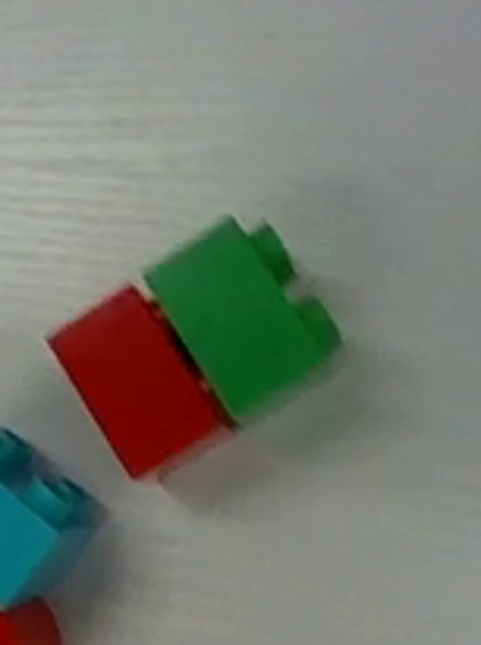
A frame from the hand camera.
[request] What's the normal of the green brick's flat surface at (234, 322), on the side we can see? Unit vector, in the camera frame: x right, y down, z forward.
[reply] (-0.06, -0.14, -0.99)
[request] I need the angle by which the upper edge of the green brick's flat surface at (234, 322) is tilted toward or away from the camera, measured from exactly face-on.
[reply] away from the camera by 8 degrees
